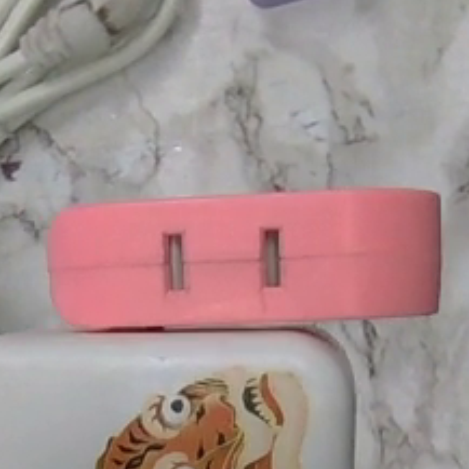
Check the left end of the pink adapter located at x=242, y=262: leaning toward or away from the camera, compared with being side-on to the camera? Away from the camera
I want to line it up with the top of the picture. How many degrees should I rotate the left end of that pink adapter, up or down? Turn it up by 1°
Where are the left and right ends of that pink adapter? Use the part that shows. x=48, y=266 and x=440, y=258
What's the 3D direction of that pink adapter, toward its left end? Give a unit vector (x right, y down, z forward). (-0.98, 0.02, 0.17)
